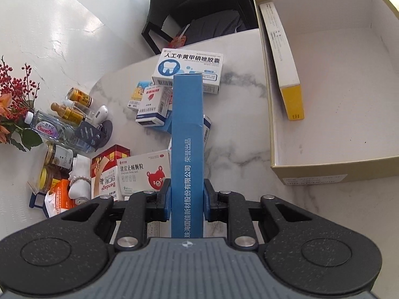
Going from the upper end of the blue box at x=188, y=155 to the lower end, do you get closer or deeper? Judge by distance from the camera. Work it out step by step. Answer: Ends: lower x=188, y=238; upper x=187, y=73
Axis, upper to lower (right, down, forward): (0.02, 0.99, -0.17)
Result: Closer.
